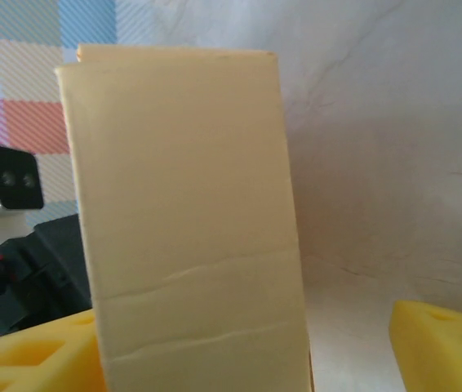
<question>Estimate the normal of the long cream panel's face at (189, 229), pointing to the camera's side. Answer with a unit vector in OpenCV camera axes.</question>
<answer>x=0.10, y=0.07, z=-0.99</answer>
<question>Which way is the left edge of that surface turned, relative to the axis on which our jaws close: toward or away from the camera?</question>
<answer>toward</answer>
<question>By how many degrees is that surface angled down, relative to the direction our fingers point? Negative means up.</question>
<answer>-22</answer>
